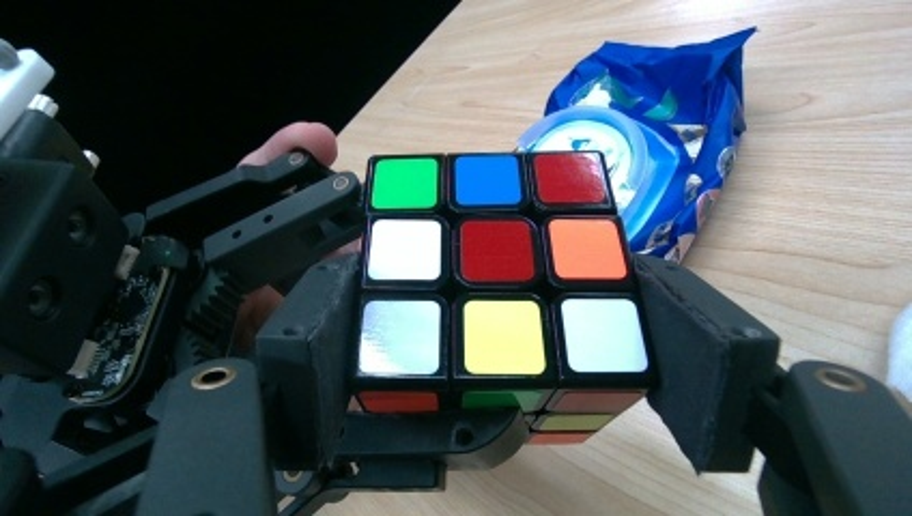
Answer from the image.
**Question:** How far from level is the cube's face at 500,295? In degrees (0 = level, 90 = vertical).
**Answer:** 30 deg.

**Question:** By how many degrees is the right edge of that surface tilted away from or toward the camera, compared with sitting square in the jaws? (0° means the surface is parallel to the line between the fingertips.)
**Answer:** Toward by 1 deg.

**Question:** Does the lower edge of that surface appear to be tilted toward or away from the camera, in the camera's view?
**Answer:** Toward.

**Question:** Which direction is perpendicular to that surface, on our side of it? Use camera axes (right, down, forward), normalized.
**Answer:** [-0.01, -0.52, -0.86]

